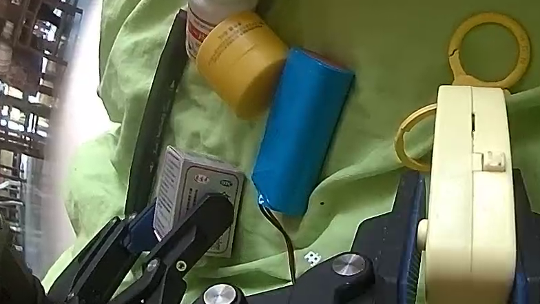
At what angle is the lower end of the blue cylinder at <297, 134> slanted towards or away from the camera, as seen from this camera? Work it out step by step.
Ends: lower <276, 211>; upper <322, 57>
Axis, upper to lower (right, down, forward): (-0.26, 0.90, 0.36)
Result: away from the camera by 18°
